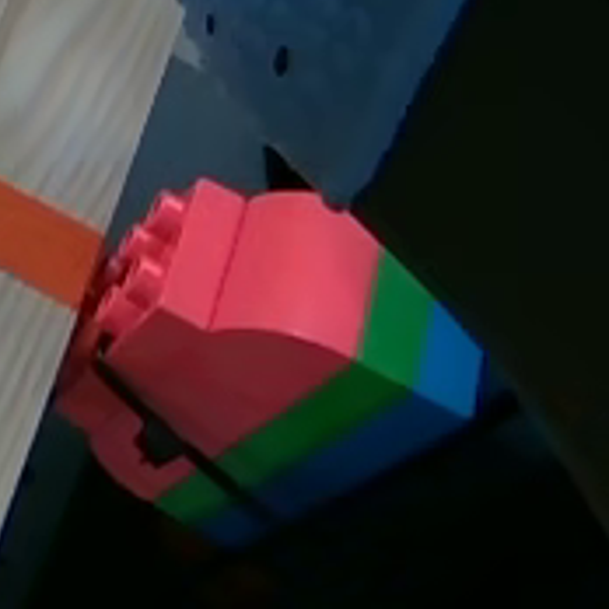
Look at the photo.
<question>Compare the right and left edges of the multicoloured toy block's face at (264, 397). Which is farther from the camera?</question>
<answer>left</answer>
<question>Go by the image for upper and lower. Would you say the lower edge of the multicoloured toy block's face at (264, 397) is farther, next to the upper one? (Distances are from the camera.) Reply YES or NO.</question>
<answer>YES</answer>
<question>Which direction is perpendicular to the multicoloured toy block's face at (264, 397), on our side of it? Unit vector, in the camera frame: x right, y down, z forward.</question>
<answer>x=-0.21, y=0.75, z=-0.62</answer>
